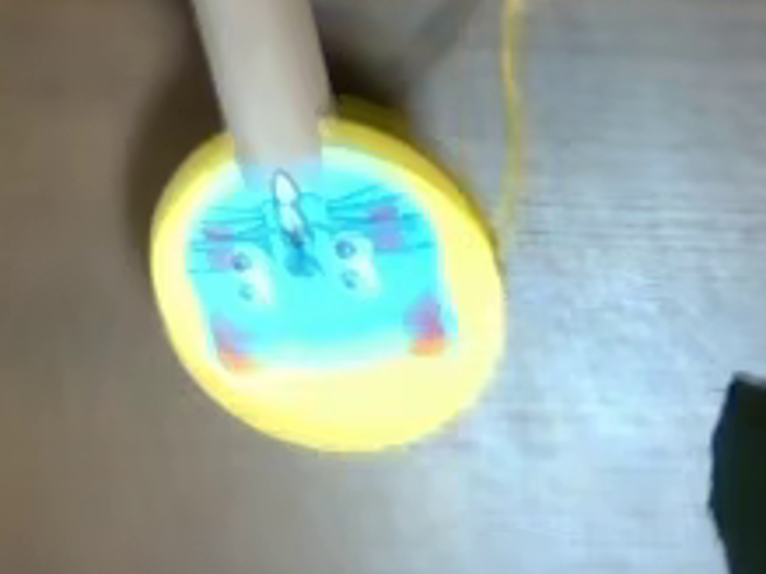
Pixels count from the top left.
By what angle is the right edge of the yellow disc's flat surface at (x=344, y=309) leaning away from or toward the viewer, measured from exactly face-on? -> 2° toward the viewer
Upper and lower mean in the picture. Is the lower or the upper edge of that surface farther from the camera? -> The lower edge
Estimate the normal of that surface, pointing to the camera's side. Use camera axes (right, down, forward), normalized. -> x=0.00, y=0.53, z=-0.85
